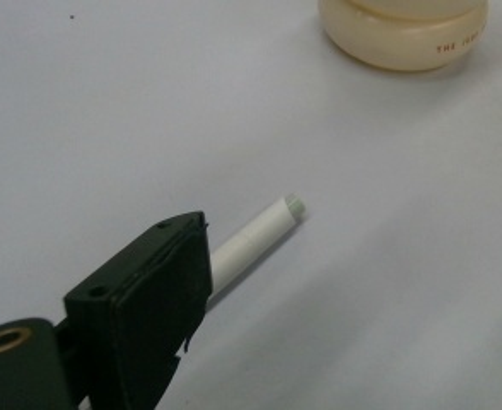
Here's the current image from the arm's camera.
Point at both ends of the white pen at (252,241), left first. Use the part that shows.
(202,286) and (299,200)
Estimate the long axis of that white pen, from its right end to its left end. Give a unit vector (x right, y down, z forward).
x=-0.73, y=0.63, z=-0.26
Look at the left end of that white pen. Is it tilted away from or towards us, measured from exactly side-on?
towards us
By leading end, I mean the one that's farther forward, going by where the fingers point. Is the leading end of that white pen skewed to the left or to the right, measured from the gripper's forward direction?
to the right
